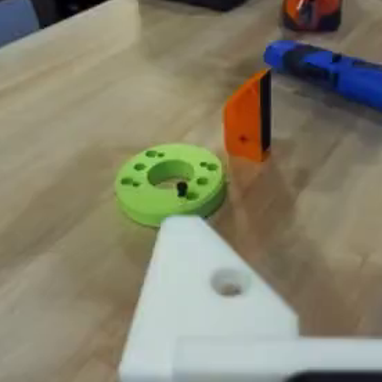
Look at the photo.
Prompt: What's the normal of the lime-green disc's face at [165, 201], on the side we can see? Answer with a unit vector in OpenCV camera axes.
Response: [-0.11, -0.74, -0.67]

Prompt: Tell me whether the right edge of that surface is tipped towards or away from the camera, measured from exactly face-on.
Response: Towards.

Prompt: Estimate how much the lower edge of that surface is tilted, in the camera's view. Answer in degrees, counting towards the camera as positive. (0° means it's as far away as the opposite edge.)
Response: 47

